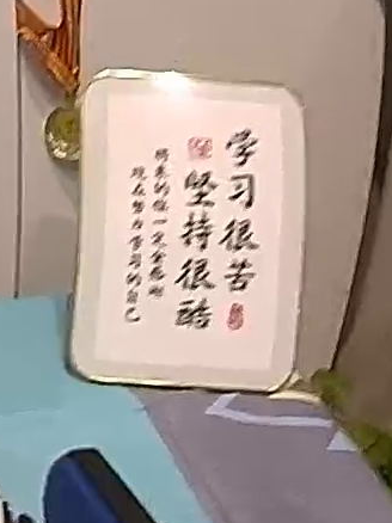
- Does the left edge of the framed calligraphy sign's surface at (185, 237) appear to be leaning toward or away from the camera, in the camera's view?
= Toward the camera.
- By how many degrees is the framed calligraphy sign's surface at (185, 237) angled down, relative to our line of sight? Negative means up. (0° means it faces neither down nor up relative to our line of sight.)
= -3
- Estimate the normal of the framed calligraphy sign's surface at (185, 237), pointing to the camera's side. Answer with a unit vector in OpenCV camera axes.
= [0.19, -0.02, -0.98]
